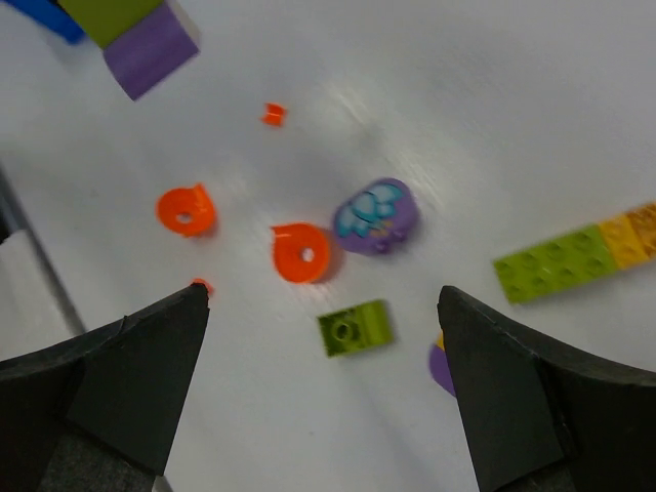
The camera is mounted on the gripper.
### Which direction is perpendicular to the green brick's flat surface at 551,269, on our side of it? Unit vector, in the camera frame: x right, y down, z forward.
(-0.61, 0.05, -0.79)

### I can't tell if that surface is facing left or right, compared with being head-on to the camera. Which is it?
Left.

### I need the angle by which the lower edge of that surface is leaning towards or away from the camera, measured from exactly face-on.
Away by 6 degrees.

